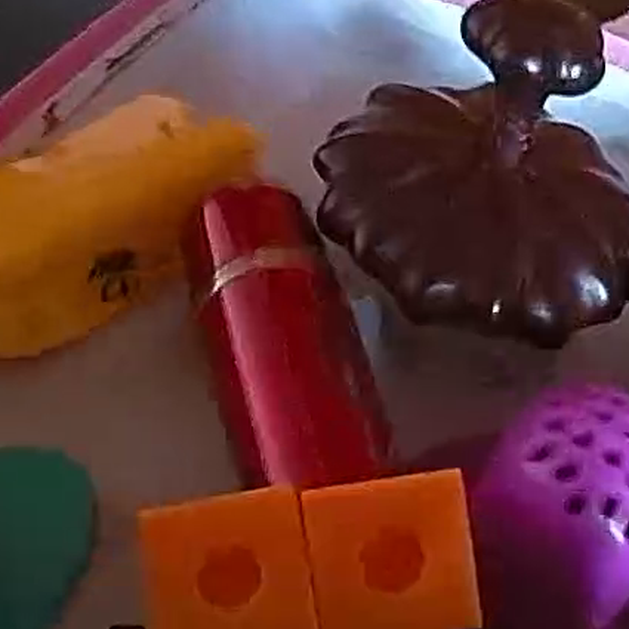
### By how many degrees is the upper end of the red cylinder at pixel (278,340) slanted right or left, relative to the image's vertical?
left by 17°

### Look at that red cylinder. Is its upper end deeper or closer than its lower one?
deeper

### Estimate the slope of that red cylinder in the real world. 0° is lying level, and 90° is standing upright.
6°

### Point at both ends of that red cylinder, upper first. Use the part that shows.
(229,186) and (326,494)

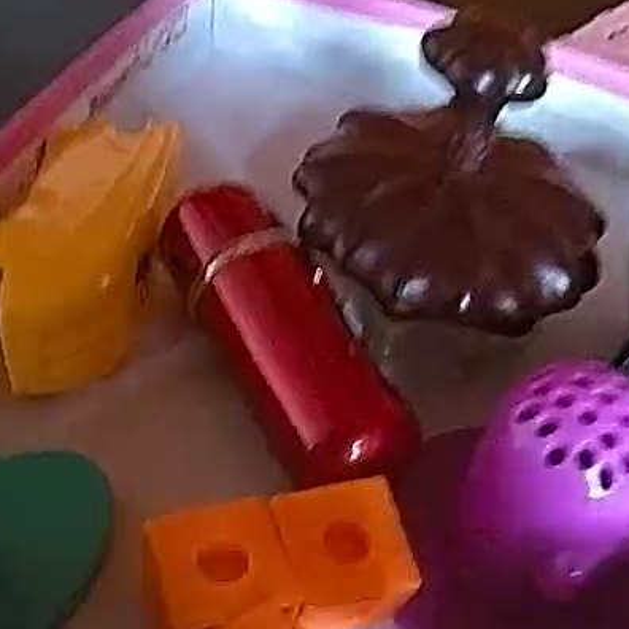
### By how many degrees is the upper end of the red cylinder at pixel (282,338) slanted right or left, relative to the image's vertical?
left by 34°

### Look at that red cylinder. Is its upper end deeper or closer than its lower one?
deeper

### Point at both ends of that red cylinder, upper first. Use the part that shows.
(185,193) and (377,483)

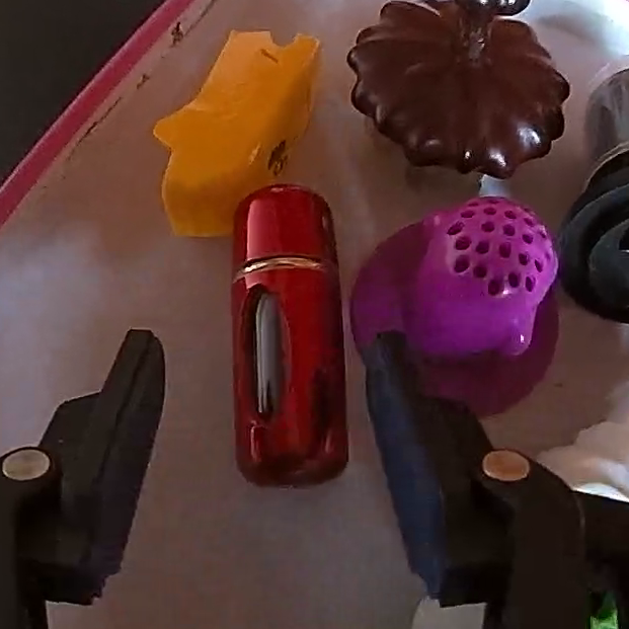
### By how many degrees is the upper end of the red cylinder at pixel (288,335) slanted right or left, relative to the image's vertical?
left by 2°

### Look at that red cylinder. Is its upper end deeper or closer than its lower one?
deeper

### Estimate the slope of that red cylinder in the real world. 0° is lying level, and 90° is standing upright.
7°

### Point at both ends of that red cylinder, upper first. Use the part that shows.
(281,183) and (293,486)

